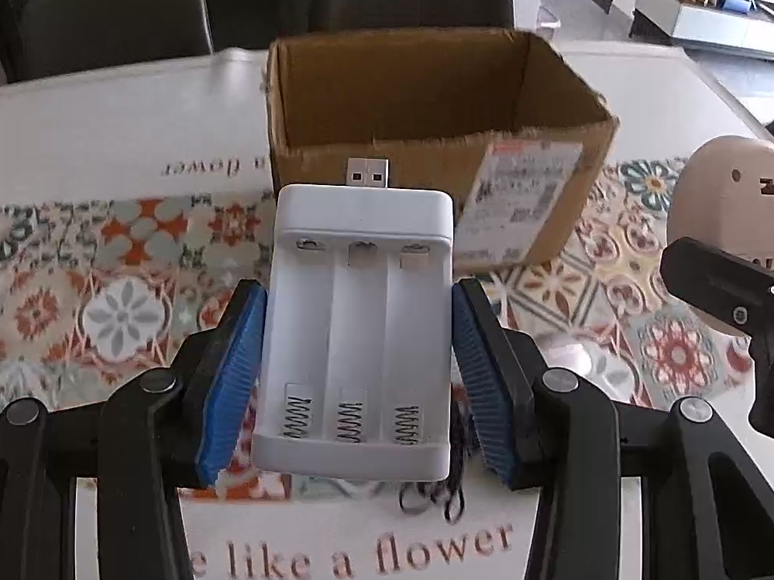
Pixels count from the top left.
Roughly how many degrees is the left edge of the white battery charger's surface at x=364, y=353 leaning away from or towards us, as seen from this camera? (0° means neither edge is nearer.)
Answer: Towards us by 2 degrees.
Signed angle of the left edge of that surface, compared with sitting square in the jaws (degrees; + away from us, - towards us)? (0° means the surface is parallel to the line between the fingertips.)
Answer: 0
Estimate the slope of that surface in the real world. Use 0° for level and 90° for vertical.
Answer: 20 degrees.
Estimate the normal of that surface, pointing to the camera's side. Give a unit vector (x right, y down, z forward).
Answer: x=0.07, y=-0.24, z=-0.97
